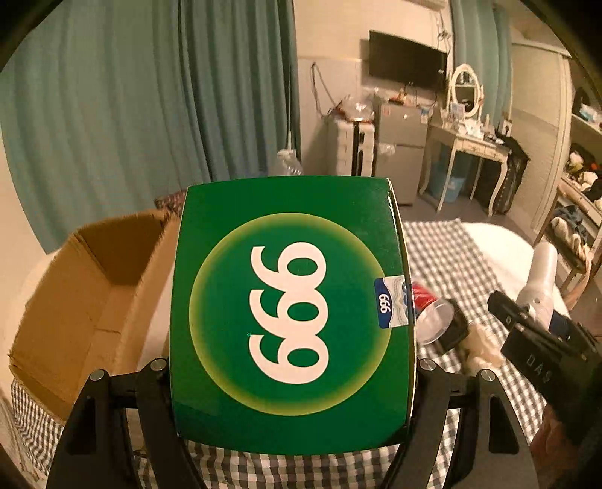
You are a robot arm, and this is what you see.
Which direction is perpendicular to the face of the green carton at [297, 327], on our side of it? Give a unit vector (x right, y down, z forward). x=0.02, y=-0.41, z=-0.91
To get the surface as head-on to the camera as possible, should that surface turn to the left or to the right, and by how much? 0 degrees
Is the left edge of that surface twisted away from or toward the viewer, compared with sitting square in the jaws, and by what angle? away by 2 degrees
